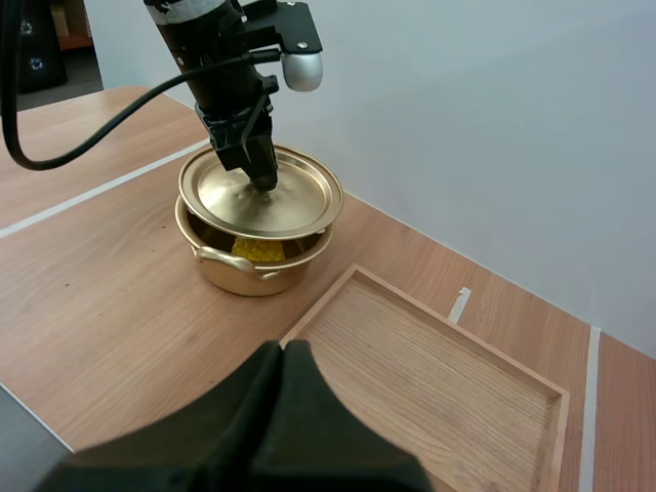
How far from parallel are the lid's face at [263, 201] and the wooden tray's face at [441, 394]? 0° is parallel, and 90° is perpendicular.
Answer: 5 degrees.
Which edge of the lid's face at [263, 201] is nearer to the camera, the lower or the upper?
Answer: Lower.
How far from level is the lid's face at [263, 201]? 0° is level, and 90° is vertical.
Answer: 5 degrees.
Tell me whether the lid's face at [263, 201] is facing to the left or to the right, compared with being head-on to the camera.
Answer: Right.
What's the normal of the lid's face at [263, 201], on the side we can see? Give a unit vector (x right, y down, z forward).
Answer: x=0.28, y=-0.70, z=-0.66
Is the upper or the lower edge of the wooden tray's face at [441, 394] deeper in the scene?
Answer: Upper.
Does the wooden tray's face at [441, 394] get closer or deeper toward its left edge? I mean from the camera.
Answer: Closer.
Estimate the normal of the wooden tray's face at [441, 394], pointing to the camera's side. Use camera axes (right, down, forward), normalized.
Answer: x=0.20, y=-0.71, z=-0.67
